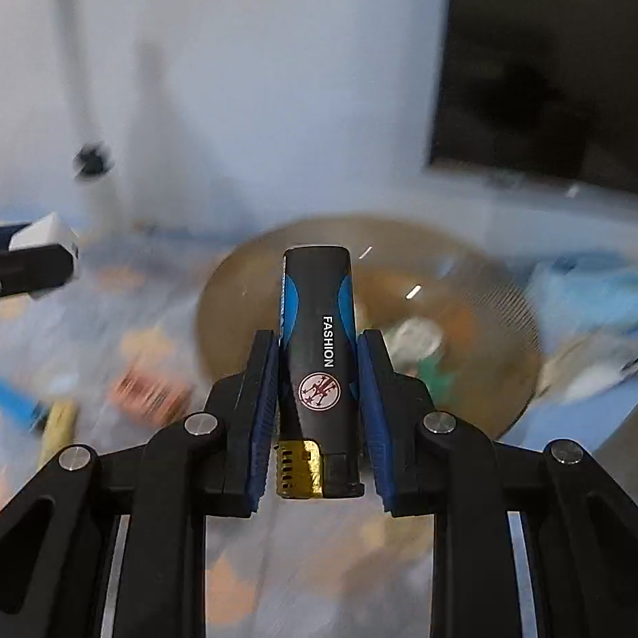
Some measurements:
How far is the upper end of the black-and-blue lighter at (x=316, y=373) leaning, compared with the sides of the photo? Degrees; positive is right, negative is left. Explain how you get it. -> Ends: upper (x=315, y=245); lower (x=318, y=499)
Result: -1
